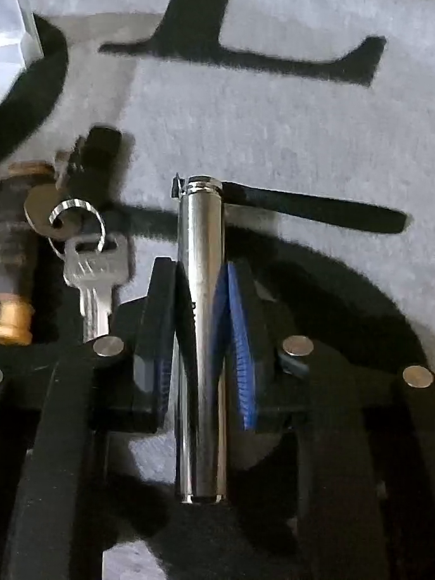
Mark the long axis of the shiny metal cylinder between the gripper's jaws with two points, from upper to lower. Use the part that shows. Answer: (202,176) and (200,502)
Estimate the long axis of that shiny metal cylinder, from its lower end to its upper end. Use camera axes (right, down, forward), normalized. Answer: (-0.01, -0.96, 0.28)
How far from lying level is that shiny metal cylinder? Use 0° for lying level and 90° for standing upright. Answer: 6 degrees
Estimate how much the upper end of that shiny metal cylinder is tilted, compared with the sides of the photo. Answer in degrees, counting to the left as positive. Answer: 0
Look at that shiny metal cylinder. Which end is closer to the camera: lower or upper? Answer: The lower end
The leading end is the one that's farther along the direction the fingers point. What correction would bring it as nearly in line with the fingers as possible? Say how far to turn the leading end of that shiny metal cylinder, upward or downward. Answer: Turn it downward by 42 degrees
